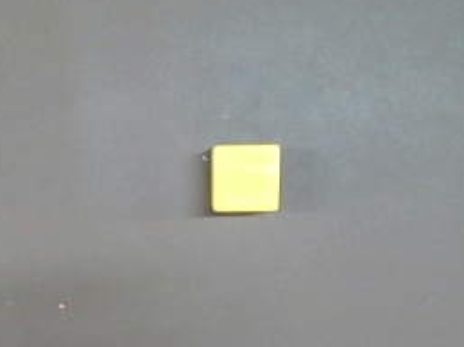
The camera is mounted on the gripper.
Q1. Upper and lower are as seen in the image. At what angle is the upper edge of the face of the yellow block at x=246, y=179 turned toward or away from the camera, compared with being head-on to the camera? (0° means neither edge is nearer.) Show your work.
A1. Normal (right, down, forward): (0.06, -0.01, -1.00)
Result: 0°

